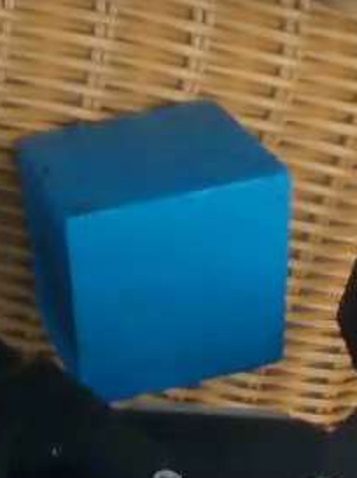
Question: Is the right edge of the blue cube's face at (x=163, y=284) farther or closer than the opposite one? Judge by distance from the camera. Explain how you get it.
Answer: Normal (right, down, forward): [0.31, 0.43, -0.85]
Result: Farther.

